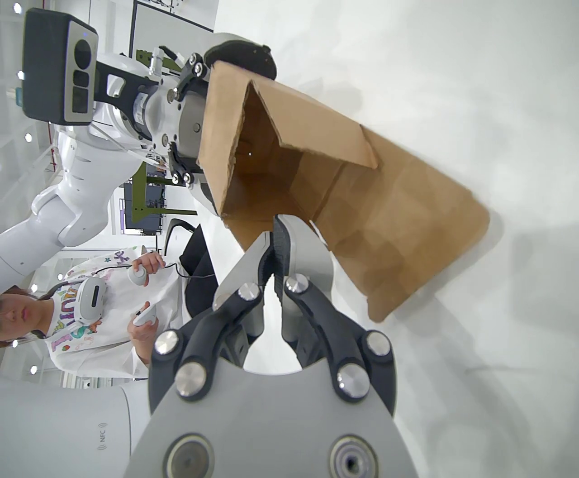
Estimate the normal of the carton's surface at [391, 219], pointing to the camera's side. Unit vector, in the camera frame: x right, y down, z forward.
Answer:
[-0.81, 0.03, -0.58]
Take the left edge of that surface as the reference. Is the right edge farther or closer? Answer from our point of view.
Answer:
closer
